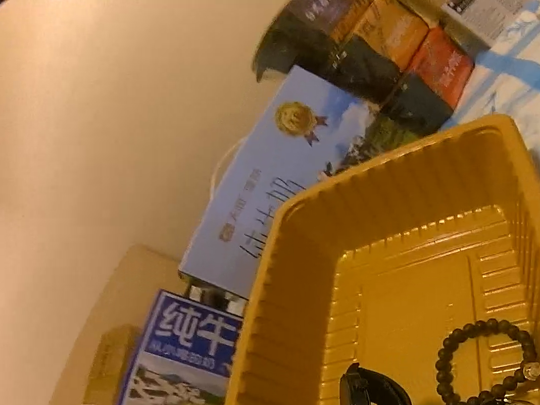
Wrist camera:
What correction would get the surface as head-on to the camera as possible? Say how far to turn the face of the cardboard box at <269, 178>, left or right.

turn it left by 12°

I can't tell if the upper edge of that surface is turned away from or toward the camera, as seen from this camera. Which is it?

away

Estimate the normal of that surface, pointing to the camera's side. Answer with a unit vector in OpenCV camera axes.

[0.19, -0.27, -0.94]

